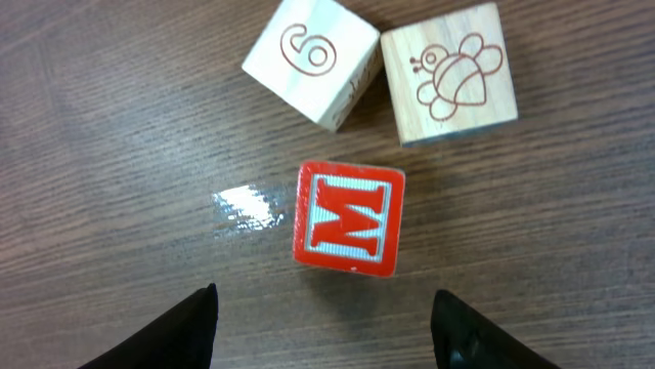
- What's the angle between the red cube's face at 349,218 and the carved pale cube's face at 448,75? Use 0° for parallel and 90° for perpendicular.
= 1°
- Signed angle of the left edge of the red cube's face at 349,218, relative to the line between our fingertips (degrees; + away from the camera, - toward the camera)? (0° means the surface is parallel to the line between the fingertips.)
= 11
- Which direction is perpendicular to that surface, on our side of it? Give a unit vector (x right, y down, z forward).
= [-0.18, 0.06, -0.98]
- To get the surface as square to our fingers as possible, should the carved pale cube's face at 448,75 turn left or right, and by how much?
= turn it right by 13°
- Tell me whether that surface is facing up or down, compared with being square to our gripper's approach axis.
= up
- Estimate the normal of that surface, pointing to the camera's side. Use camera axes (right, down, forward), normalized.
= [-0.20, 0.06, -0.98]
